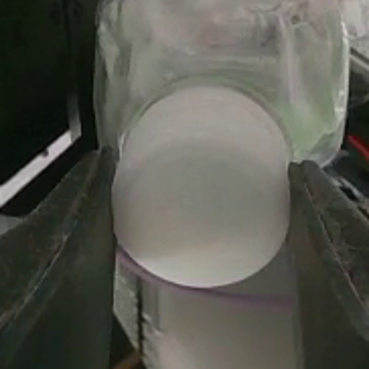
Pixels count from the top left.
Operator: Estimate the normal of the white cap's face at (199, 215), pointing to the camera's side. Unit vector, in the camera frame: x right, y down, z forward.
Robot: (0.02, 0.41, -0.91)
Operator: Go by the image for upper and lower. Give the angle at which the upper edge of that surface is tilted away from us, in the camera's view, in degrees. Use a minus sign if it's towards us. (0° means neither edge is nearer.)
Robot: -27
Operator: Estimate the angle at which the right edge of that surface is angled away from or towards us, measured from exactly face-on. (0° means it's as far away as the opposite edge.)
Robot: 3° away from us
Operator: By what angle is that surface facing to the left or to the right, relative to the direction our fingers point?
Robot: 4° to the right
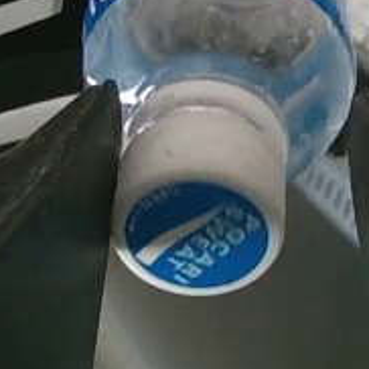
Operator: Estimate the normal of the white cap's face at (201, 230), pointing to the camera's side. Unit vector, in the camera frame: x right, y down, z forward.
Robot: (-0.10, 0.59, -0.80)
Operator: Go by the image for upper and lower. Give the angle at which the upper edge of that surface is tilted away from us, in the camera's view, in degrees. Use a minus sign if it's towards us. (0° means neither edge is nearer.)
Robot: -39
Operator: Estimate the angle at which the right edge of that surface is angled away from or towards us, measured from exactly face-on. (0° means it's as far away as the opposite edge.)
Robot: 6° towards us
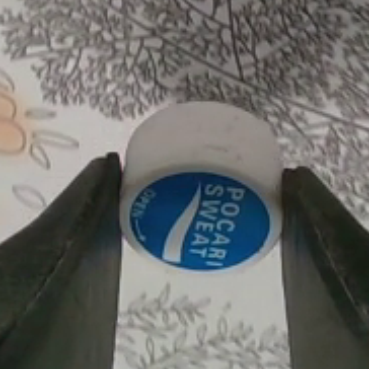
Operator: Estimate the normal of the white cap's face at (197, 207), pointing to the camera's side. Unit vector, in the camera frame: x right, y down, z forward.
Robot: (-0.04, 0.65, -0.76)
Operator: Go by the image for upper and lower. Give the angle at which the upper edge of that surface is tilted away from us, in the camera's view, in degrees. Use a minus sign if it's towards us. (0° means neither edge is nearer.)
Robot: -42
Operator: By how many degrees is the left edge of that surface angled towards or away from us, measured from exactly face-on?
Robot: 2° away from us
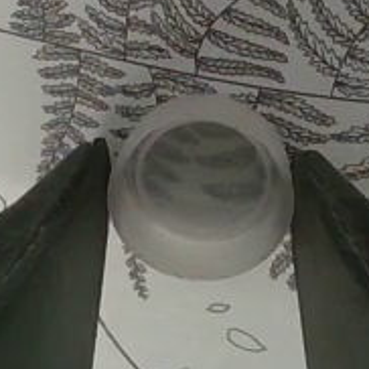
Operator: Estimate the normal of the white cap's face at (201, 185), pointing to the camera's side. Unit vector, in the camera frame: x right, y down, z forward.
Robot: (-0.06, 0.15, -0.99)
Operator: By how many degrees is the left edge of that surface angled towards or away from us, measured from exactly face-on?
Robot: 2° away from us
